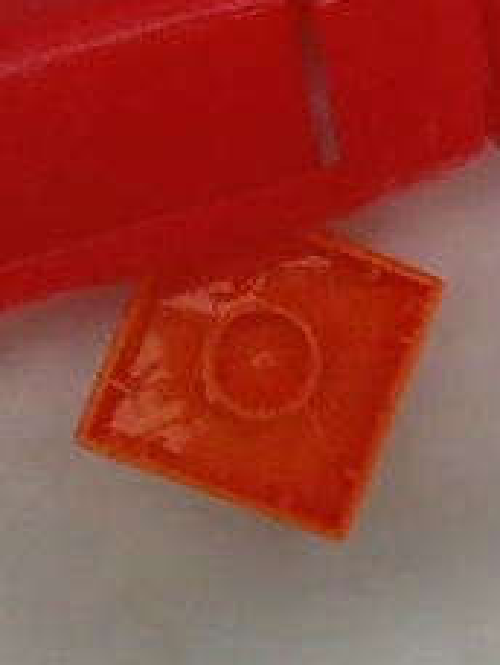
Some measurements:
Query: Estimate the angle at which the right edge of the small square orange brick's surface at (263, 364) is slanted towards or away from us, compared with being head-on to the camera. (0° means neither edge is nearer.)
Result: 0 deg.
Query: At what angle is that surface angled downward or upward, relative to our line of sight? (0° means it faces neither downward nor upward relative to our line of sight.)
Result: 0 deg.
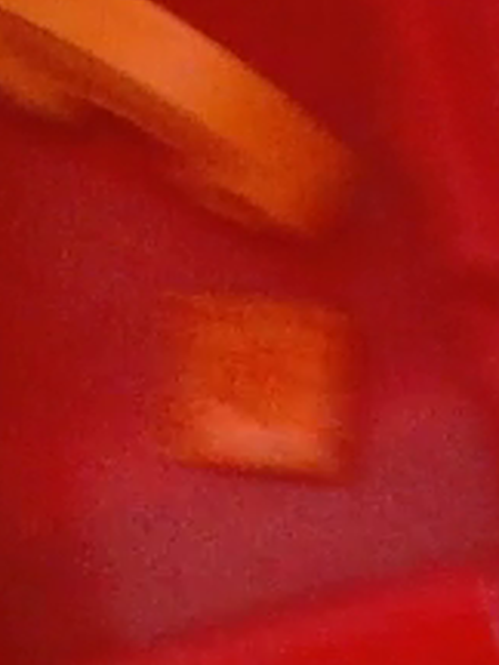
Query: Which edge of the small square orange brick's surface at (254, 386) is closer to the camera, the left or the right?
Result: Right.
